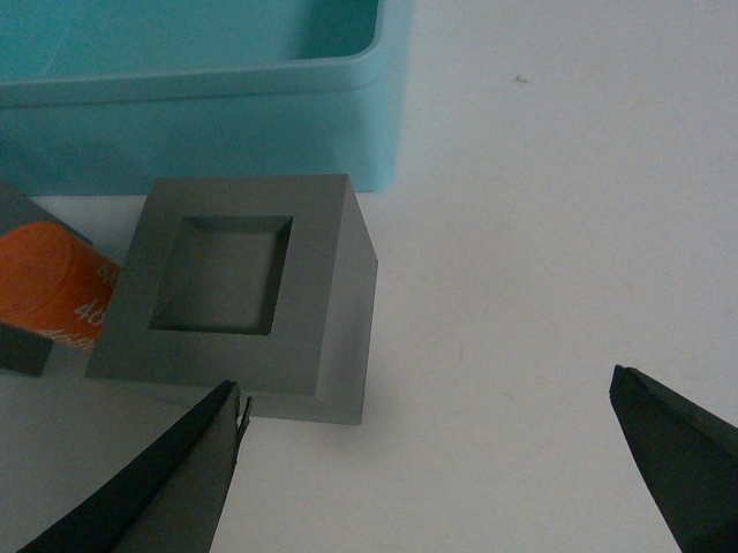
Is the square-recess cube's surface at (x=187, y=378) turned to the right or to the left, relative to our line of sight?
Left
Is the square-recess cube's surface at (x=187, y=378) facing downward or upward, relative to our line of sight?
Up
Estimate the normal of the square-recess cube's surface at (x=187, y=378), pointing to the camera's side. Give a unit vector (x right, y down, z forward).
(-0.15, -0.43, -0.89)
